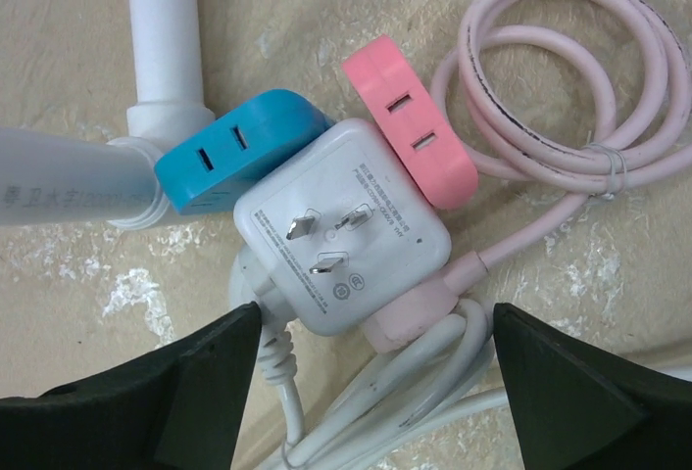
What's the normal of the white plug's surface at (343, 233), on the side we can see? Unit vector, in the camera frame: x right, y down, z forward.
x=-0.15, y=0.11, z=-0.98

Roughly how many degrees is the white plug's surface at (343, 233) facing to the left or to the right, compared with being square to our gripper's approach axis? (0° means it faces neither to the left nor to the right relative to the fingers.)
to the left by 5°

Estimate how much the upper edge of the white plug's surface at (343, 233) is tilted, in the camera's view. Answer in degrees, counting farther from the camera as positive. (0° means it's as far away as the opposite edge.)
-6

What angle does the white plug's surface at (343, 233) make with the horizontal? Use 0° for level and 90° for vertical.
2°

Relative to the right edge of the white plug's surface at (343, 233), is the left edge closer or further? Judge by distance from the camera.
further

